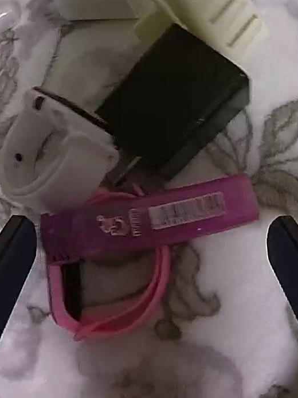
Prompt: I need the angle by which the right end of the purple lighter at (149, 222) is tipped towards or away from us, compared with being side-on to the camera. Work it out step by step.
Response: Ends: right (255, 195); left (42, 243)
Axis, left to right (right, down, forward): [0.98, -0.22, 0.01]
Result: 0 degrees

